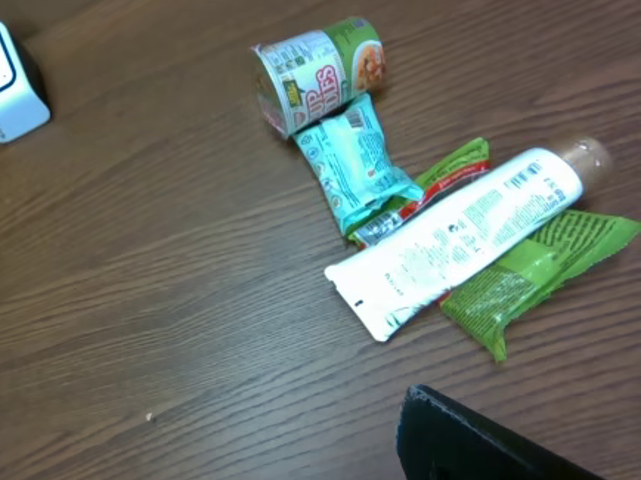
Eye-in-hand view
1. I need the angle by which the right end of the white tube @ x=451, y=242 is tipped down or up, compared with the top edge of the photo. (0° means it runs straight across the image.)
34 deg up
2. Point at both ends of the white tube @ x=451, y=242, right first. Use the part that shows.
x=572, y=160 and x=352, y=310
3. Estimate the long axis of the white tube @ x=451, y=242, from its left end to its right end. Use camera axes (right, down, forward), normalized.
x=0.79, y=-0.61, z=-0.05
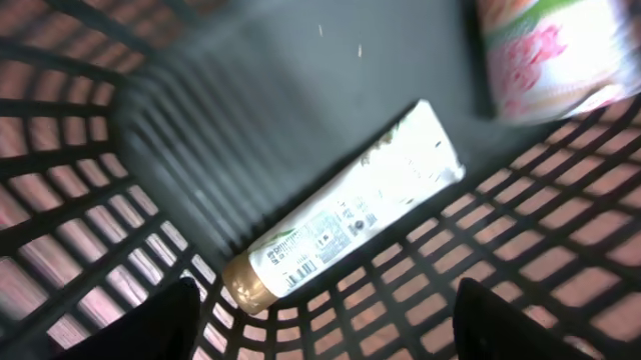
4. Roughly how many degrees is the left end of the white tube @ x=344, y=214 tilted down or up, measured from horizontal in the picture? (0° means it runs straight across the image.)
38 deg down
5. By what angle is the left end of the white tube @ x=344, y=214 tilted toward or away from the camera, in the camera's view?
3 deg toward
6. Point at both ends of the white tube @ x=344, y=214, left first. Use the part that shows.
x=234, y=299 and x=452, y=130
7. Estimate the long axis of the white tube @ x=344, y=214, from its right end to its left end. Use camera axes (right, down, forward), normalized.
x=-0.79, y=0.61, z=-0.06
